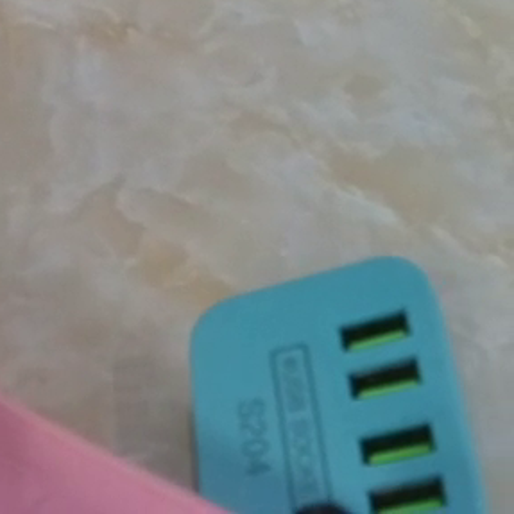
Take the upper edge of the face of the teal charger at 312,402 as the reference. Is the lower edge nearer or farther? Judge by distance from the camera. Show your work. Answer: Normal (right, down, forward): x=-0.20, y=-0.31, z=-0.93
Result: nearer
